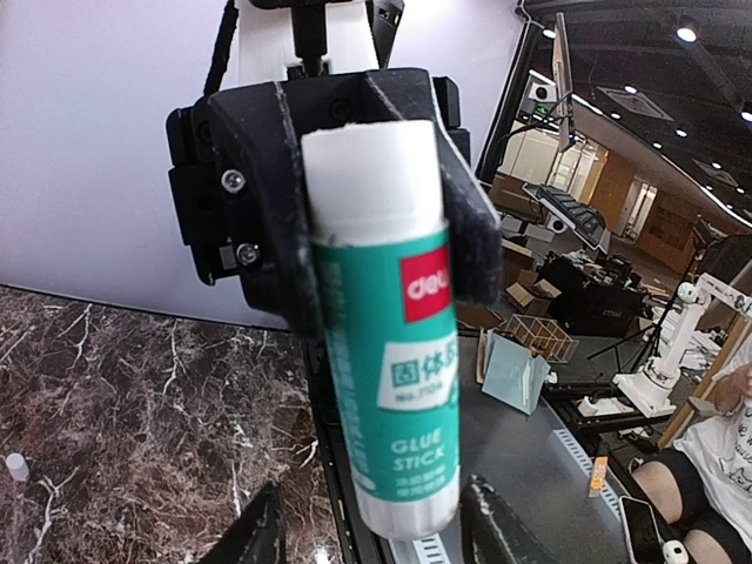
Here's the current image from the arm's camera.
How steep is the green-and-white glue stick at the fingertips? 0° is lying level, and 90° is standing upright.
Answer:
67 degrees.
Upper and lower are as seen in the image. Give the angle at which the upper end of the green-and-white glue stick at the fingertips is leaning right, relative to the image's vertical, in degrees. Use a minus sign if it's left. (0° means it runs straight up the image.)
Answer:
-5
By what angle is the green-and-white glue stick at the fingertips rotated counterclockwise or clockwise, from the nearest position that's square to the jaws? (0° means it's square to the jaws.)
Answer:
5 degrees counterclockwise.
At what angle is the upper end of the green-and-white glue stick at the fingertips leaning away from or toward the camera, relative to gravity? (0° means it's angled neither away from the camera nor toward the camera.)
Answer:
1 degree away.
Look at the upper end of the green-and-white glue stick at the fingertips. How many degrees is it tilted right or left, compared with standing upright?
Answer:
23 degrees left.
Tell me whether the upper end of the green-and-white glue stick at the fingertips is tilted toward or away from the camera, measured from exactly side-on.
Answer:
Toward.
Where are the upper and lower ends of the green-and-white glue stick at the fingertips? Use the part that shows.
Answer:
(368, 123) and (406, 539)
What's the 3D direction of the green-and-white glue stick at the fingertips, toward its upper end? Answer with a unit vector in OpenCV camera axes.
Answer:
[-0.10, -0.95, -0.30]
